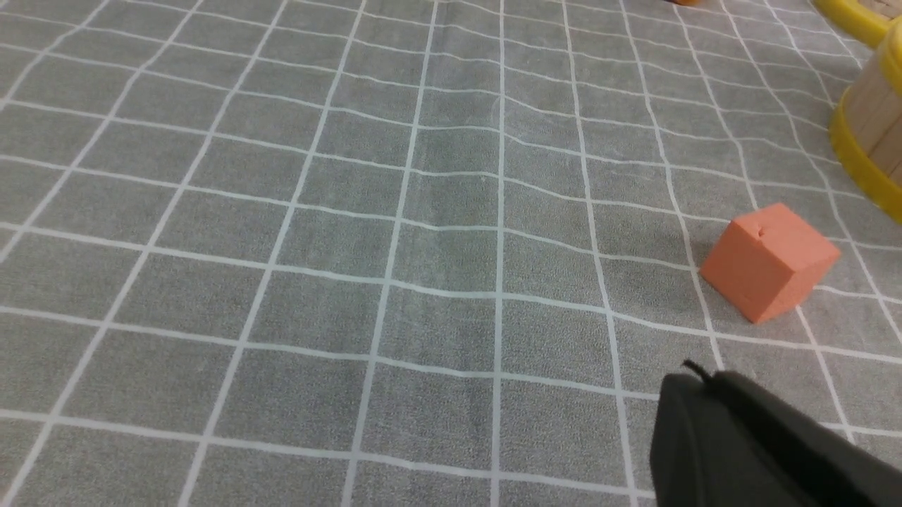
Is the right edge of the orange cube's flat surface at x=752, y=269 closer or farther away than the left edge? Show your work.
Normal (right, down, forward): x=-0.86, y=0.24, z=-0.46
Result: Closer
